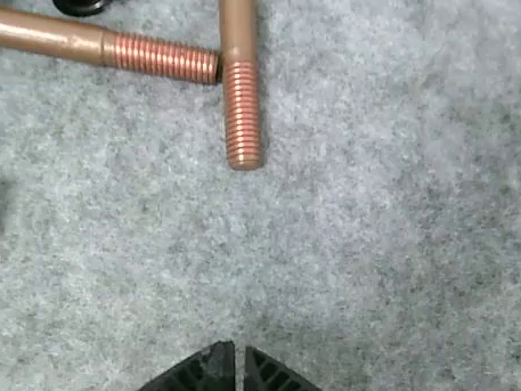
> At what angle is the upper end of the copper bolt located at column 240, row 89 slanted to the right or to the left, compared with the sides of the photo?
to the left by 2 degrees
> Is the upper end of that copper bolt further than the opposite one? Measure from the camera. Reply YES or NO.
YES
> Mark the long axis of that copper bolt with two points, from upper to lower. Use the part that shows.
column 236, row 0 and column 243, row 169
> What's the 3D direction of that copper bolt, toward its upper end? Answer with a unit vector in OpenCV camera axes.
x=-0.04, y=-0.98, z=0.17
